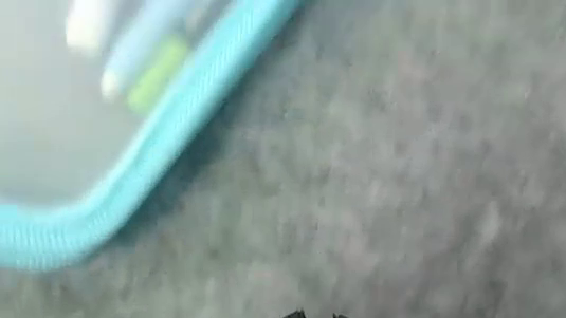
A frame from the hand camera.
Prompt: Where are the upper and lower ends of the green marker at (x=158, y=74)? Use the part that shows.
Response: (x=183, y=37) and (x=133, y=111)

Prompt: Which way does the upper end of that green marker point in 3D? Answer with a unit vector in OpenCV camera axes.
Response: x=0.45, y=-0.81, z=0.38

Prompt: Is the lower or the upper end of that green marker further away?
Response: upper

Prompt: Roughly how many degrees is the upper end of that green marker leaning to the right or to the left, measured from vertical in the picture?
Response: 34° right

